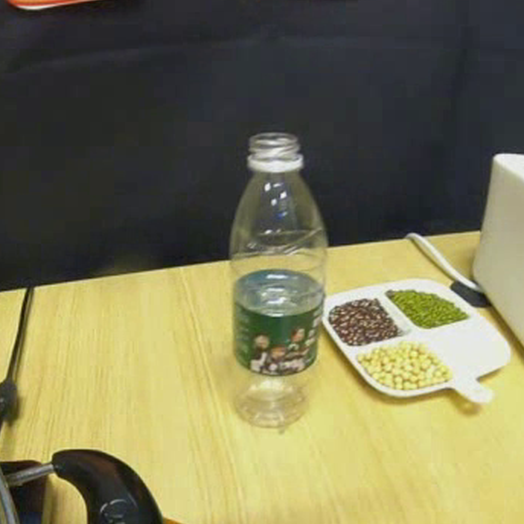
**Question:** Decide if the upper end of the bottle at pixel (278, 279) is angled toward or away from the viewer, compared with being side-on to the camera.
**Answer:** Toward

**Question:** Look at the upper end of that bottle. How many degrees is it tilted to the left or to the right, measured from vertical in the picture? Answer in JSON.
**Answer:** {"direction": "none", "degrees": 0}

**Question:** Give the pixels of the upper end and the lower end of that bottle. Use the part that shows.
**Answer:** (270, 133) and (268, 426)

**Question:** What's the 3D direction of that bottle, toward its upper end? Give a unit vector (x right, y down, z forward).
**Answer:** x=-0.01, y=-0.94, z=-0.34

